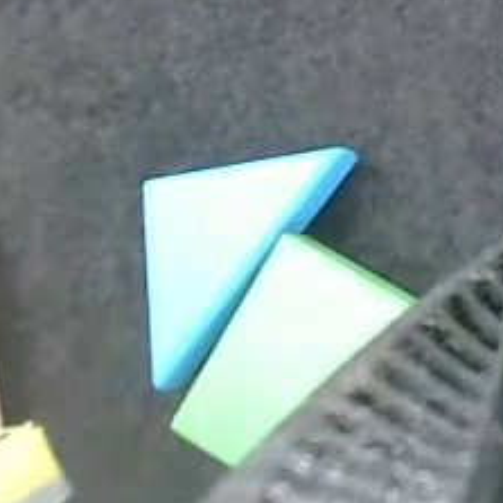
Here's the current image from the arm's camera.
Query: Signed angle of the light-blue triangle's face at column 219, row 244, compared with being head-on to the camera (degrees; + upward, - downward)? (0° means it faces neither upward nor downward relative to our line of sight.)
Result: 3
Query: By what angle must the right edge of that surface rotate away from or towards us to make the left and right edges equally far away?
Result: turn it away from us by 27 degrees
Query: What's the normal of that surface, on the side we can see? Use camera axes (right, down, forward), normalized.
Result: x=-0.43, y=-0.04, z=-0.90
